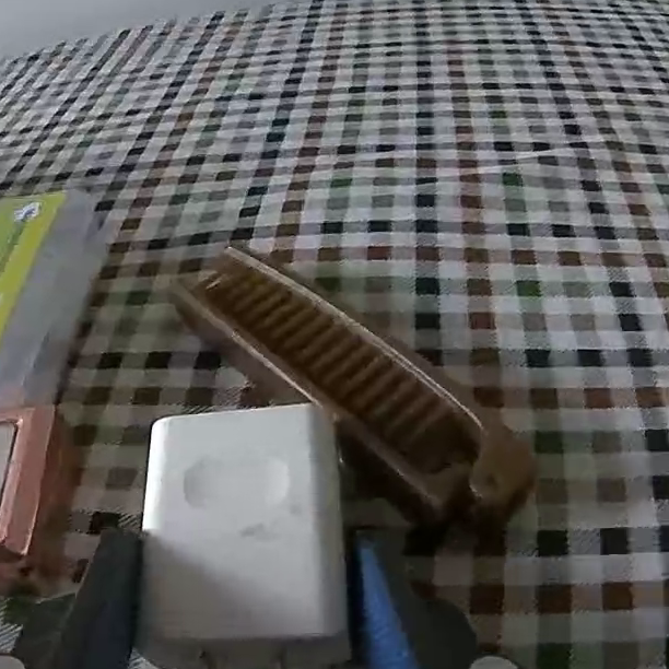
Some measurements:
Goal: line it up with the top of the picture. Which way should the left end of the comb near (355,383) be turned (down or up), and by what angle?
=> turn it down by 36 degrees
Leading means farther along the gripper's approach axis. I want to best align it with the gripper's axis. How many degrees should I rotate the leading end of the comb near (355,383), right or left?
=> turn it right by 43 degrees
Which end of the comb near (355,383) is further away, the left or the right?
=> the left end
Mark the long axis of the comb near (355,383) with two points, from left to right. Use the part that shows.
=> (189,264) and (517,504)
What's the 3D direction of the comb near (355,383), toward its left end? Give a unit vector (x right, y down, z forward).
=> [-0.71, -0.49, 0.50]
